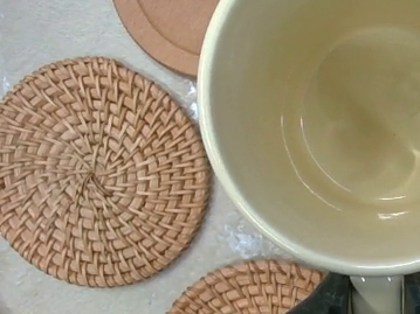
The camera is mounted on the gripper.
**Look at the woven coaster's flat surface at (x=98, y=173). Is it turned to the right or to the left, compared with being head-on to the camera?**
left

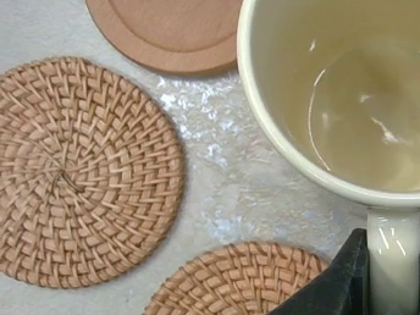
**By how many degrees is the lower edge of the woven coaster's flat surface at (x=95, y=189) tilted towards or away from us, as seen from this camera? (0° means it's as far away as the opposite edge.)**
1° towards

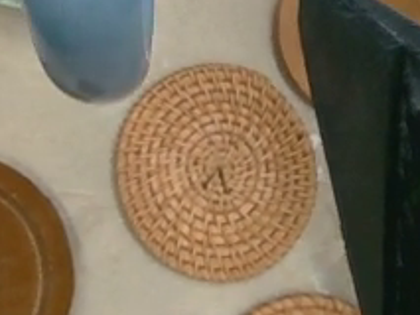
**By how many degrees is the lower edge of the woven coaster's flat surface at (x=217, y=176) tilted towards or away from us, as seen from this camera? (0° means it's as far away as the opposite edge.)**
5° away

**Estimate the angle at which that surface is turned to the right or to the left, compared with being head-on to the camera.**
13° right

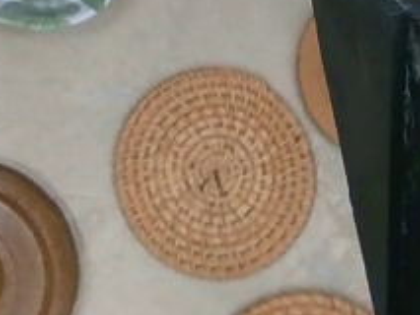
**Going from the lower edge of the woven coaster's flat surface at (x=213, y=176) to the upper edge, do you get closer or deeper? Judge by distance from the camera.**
closer

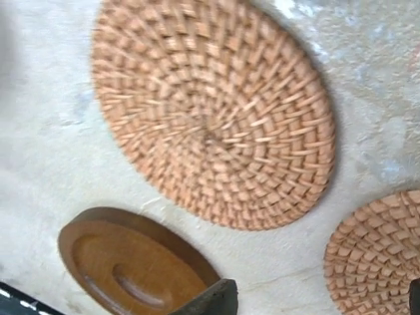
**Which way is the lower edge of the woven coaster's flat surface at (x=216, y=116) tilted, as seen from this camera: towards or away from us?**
away

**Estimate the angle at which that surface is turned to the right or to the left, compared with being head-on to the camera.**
33° left

